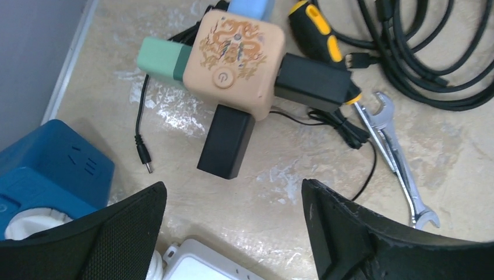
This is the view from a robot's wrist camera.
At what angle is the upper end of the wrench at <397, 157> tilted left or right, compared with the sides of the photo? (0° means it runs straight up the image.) 21° left
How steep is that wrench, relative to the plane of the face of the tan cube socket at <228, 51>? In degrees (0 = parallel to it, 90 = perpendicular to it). 13°
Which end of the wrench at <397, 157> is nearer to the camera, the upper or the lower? upper
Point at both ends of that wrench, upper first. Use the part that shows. <372, 94> and <425, 229>
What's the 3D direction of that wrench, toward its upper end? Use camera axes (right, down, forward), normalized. [-0.44, -0.89, -0.14]
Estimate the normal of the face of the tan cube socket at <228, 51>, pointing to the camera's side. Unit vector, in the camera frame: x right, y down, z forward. [-0.13, -0.03, -0.99]
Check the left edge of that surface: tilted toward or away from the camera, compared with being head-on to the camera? away
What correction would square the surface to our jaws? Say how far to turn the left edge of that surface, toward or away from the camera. turn it 7° toward the camera
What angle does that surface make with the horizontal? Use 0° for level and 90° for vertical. 17°
